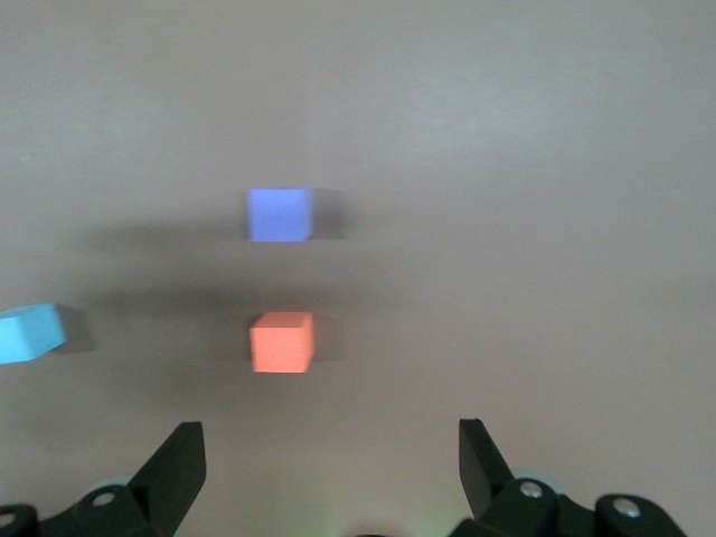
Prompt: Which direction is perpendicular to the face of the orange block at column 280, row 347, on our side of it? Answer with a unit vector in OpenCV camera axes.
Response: x=-0.06, y=0.16, z=-0.99

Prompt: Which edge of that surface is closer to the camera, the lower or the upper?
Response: Upper.

